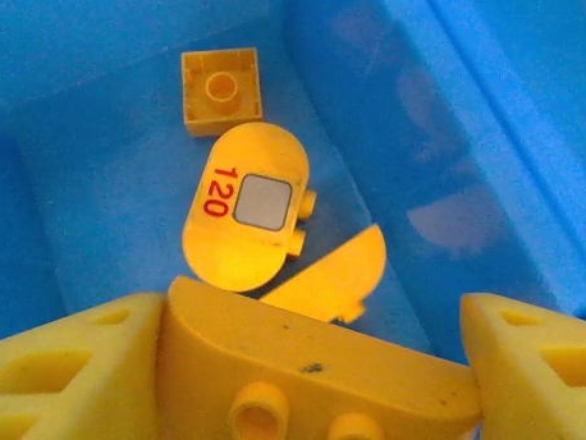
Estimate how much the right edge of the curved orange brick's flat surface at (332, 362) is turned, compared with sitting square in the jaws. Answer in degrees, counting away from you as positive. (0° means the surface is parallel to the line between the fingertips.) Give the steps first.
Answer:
Normal (right, down, forward): (0.22, -0.90, -0.38)
Line between the fingertips: (1.00, 0.00, -0.04)
Result: 14
